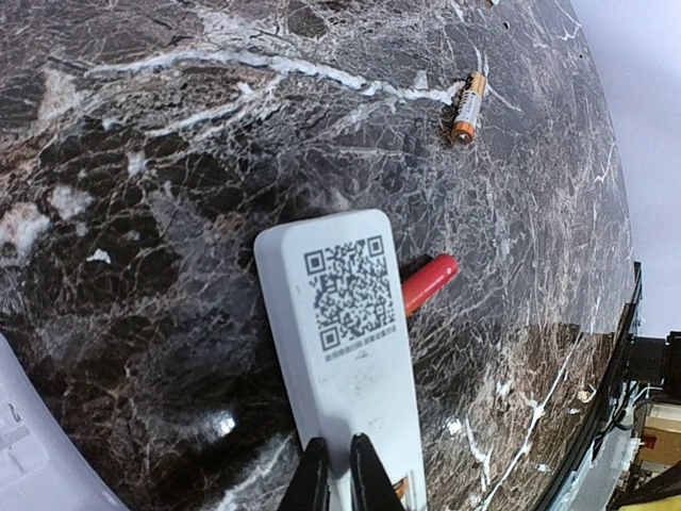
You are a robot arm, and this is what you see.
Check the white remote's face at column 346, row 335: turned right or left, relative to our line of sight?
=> right
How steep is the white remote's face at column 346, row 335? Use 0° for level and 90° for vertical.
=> 0 degrees
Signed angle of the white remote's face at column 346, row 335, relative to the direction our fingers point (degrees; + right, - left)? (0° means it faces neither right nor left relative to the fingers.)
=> 37
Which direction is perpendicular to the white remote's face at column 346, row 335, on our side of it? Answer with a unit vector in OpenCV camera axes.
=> [0.58, -0.02, -0.81]
